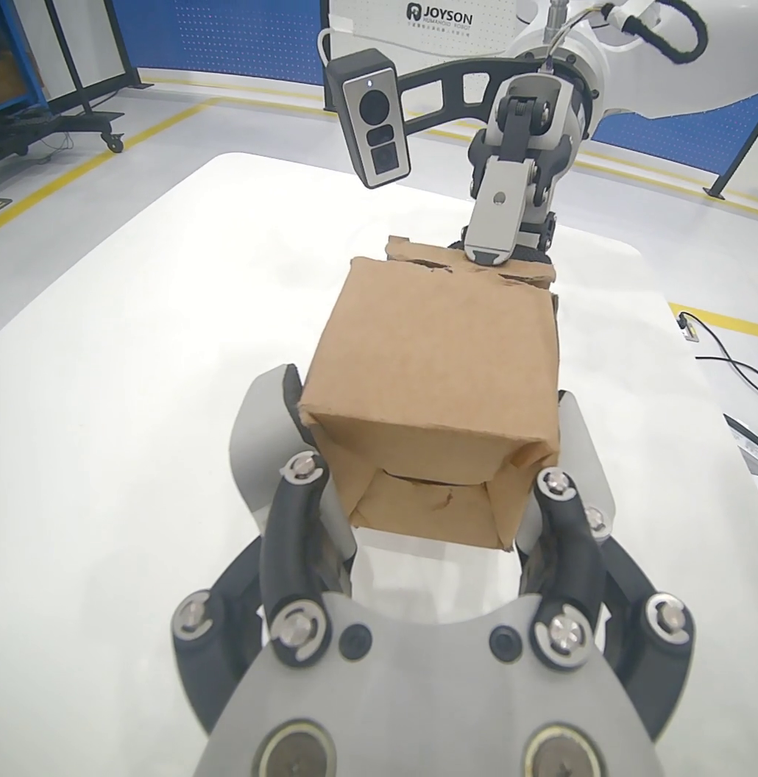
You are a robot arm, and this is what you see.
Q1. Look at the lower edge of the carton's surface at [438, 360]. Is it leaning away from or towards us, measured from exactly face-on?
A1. Towards.

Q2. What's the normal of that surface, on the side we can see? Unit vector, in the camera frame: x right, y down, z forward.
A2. [-0.09, -0.55, -0.83]

